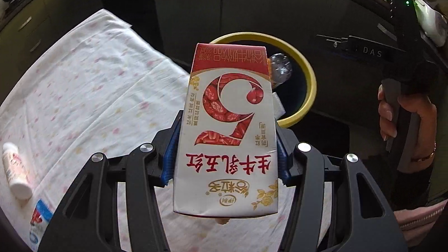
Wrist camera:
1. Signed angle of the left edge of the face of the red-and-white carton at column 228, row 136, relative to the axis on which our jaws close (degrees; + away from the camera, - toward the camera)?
-2
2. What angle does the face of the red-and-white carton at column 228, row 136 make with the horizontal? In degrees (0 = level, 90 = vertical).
4 deg
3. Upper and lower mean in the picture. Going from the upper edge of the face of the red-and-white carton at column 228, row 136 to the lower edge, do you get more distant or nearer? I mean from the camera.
nearer
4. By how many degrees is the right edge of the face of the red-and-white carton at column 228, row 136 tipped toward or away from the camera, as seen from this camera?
away by 4 deg
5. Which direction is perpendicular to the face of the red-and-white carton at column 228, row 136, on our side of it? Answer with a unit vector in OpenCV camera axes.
x=0.05, y=-0.32, z=-0.95
